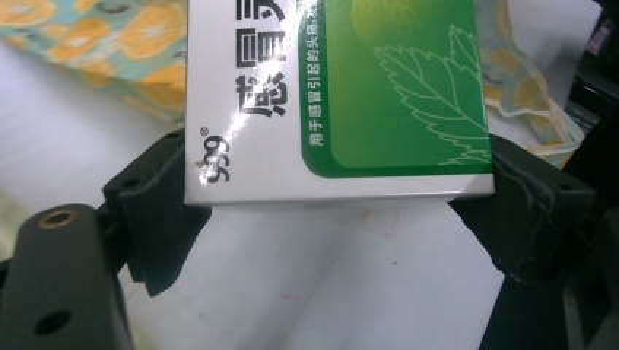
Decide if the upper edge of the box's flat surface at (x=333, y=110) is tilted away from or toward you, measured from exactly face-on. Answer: away
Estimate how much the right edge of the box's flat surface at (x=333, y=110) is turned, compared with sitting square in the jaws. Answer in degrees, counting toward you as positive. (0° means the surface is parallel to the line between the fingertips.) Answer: 1
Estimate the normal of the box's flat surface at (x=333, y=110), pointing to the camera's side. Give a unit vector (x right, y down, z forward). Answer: (-0.02, -0.15, -0.99)
